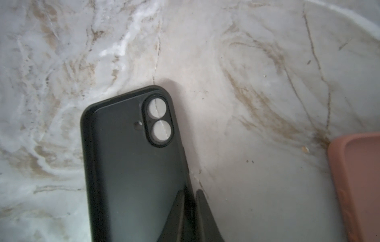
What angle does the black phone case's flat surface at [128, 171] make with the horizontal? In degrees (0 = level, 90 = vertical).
1 degree
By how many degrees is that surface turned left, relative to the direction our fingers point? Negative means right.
7
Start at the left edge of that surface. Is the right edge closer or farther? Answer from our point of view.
closer
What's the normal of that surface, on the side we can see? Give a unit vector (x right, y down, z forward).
(-0.10, -0.16, -0.98)
